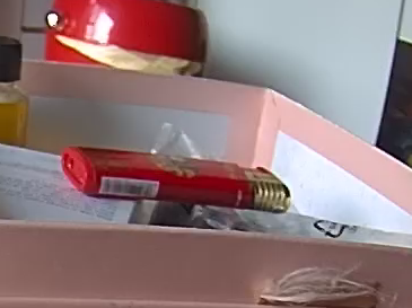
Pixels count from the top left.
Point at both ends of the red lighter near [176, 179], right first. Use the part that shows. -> [290, 194] and [60, 169]
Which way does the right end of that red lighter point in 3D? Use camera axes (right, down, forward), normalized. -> x=0.87, y=0.08, z=0.49
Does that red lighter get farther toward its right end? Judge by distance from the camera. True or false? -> True.
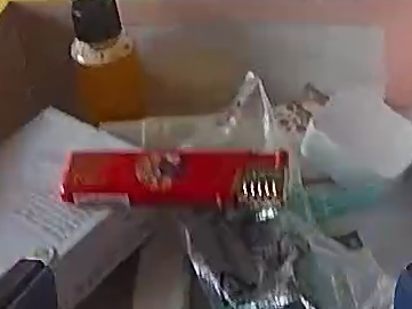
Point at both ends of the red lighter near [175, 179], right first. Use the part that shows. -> [290, 179] and [61, 177]
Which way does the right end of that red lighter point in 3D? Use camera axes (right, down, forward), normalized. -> x=0.99, y=0.00, z=-0.13
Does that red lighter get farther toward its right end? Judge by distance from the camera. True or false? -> False.
